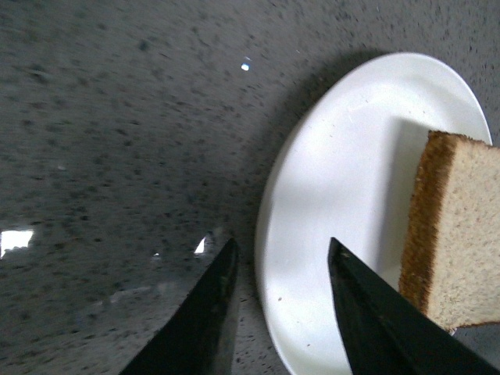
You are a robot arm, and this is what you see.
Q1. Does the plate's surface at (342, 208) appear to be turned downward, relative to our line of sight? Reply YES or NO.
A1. YES

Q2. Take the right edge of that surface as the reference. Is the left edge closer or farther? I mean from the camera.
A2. closer

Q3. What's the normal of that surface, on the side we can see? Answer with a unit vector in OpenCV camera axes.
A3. x=0.49, y=0.08, z=-0.86

